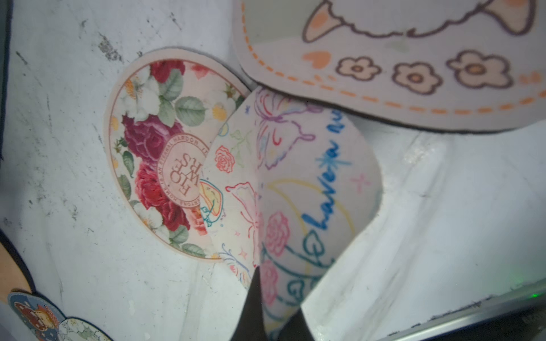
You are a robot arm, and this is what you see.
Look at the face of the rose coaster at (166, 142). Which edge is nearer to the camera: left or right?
The right edge.
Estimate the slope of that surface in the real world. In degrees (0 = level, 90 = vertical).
0 deg.
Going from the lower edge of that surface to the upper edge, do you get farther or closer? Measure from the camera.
Closer.
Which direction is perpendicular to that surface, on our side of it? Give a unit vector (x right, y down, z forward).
x=-0.27, y=0.30, z=-0.91
